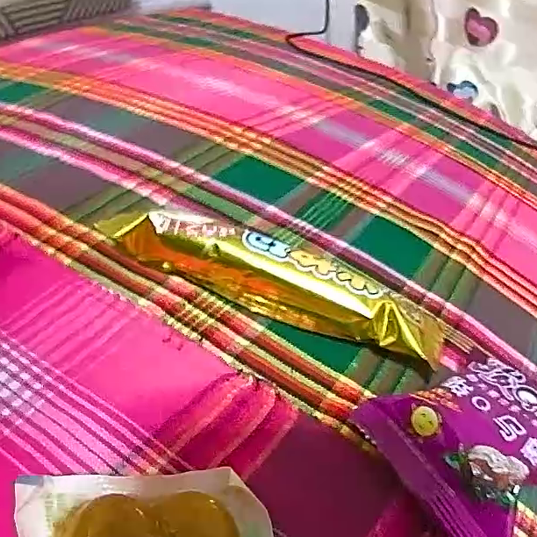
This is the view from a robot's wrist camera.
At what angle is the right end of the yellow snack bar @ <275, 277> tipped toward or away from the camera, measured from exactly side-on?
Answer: Toward the camera by 8°
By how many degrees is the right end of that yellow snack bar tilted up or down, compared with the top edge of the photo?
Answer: Down by 21°
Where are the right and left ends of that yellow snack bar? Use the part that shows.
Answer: <444, 350> and <99, 219>
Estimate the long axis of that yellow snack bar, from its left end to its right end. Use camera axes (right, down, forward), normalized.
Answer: [0.93, 0.34, -0.14]
